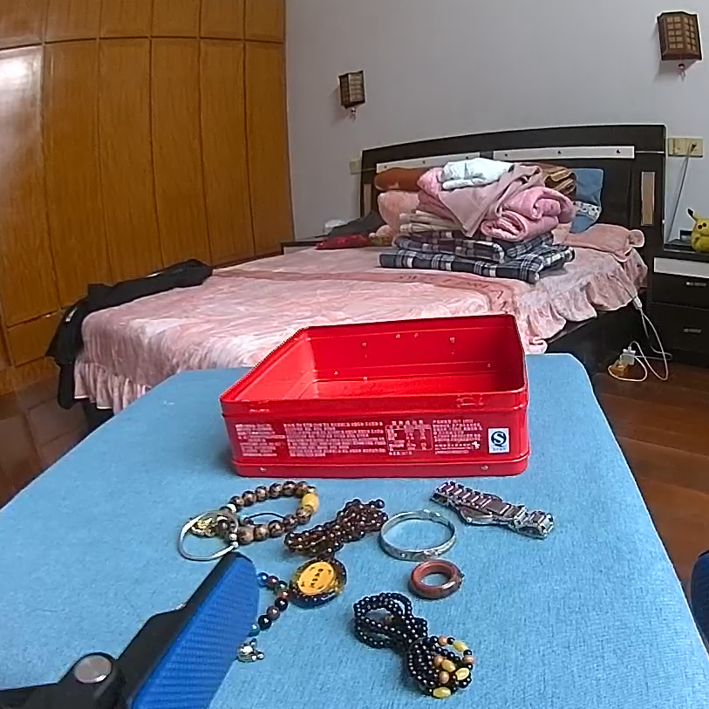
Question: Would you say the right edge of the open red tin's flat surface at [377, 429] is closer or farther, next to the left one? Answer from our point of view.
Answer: Closer

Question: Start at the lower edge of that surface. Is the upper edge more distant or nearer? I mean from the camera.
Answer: Nearer

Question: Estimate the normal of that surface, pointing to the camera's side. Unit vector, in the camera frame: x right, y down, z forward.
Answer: (-0.24, 0.29, -0.93)

